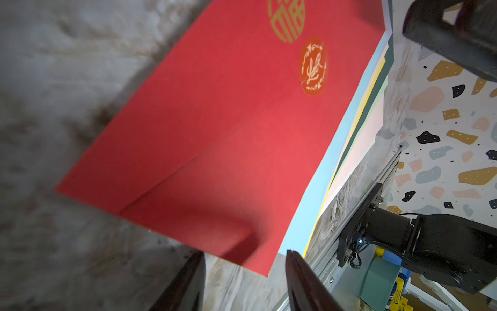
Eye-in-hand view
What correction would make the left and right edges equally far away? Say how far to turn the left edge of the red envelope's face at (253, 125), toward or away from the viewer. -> Turn it away from the viewer by 40°
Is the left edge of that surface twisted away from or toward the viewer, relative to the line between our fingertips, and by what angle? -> Toward the viewer by 38°
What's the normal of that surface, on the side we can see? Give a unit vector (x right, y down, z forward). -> x=0.62, y=0.14, z=-0.77
